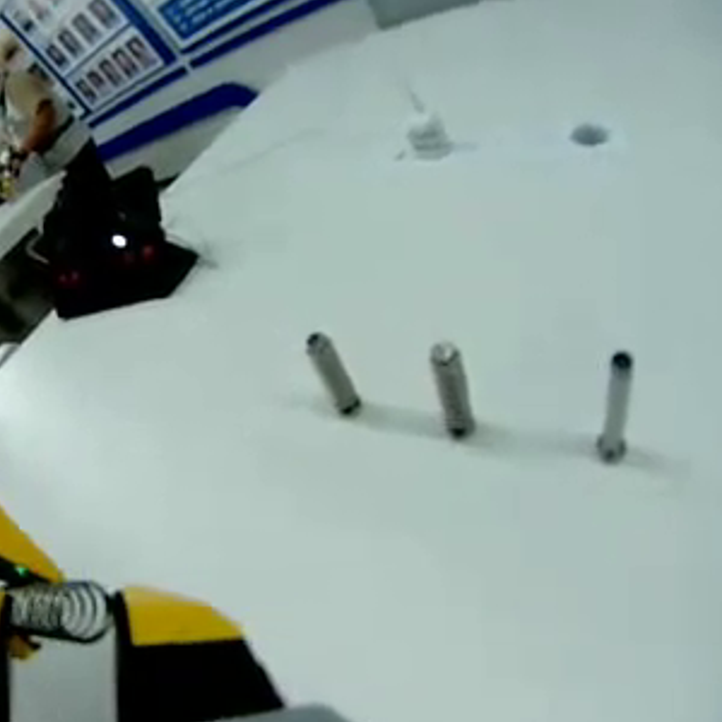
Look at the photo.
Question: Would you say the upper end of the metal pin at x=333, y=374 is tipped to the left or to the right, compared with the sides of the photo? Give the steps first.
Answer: Ends: upper x=313, y=335; lower x=352, y=413
Result: Left.

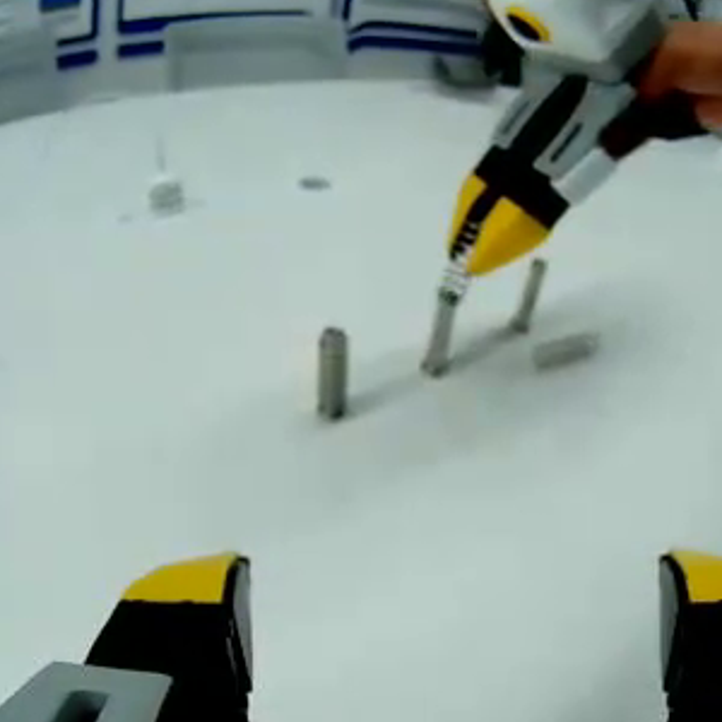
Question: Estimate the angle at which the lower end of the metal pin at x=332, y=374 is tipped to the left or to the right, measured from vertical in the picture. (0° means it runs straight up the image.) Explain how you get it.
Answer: Ends: lower x=331, y=419; upper x=334, y=328
Result: Left by 2 deg.

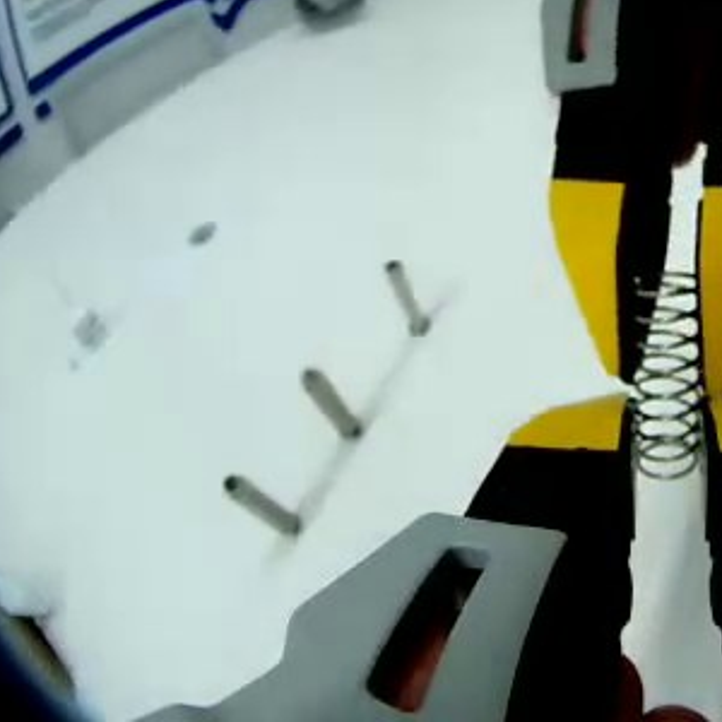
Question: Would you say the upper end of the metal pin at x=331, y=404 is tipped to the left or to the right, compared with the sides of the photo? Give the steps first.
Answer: Ends: upper x=306, y=369; lower x=357, y=438
Result: Left.

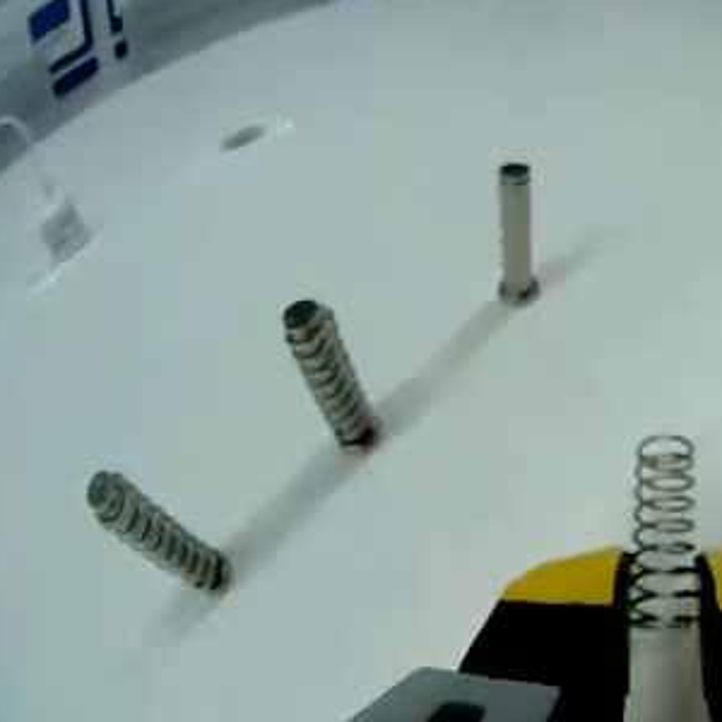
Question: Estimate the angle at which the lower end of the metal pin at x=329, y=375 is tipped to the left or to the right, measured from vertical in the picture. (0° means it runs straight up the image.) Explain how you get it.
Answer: Ends: lower x=366, y=447; upper x=297, y=301
Result: Right by 25 deg.

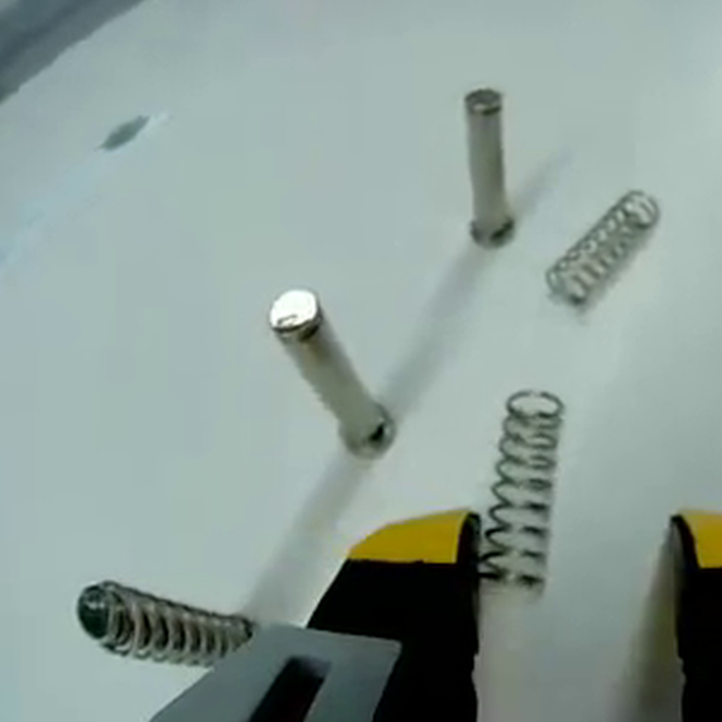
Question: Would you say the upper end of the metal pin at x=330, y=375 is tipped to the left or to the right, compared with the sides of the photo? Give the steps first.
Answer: Ends: upper x=281, y=295; lower x=383, y=451
Result: Left.

